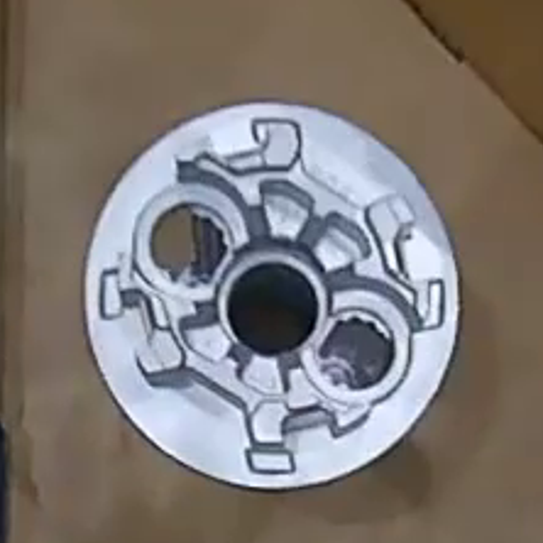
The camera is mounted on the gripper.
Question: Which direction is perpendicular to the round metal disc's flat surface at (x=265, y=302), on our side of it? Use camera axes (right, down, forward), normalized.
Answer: x=-0.03, y=-0.11, z=-0.99

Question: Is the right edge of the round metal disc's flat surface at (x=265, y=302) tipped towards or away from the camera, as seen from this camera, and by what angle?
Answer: Towards by 2°

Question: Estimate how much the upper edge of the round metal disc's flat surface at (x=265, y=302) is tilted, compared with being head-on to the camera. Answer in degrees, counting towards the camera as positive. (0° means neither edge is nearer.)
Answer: -5

